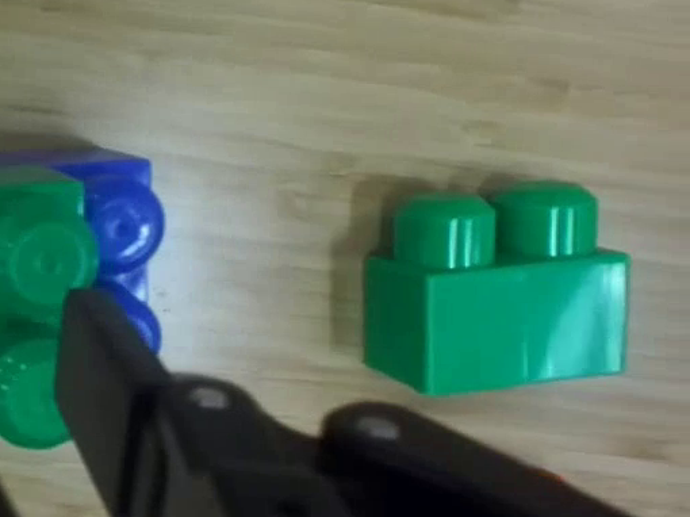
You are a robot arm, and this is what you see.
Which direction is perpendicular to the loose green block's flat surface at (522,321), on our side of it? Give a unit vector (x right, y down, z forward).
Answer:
(0.49, 0.22, -0.84)
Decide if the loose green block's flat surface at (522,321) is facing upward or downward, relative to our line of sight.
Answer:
Down
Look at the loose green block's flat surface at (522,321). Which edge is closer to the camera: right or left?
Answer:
Left
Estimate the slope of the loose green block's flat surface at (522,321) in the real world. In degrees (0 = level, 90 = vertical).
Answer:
1 degree
